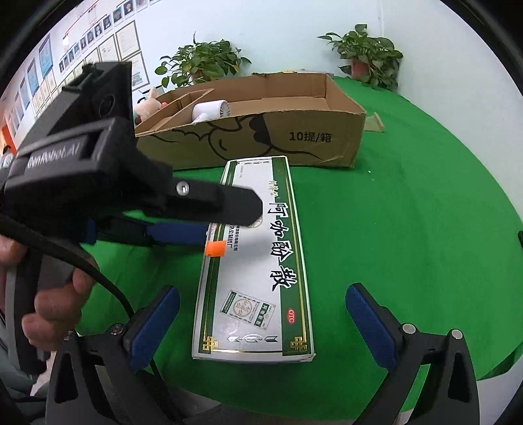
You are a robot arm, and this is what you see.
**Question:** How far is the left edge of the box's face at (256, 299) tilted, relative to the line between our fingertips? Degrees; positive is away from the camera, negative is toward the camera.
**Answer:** 5

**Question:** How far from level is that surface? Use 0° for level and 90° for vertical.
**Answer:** 1 degree

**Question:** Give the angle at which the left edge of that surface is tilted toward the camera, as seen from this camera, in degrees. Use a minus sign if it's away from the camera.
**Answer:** -7

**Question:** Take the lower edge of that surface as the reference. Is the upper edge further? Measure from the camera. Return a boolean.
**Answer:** true

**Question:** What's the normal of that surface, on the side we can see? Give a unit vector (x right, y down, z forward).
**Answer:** x=-0.09, y=-0.68, z=-0.73

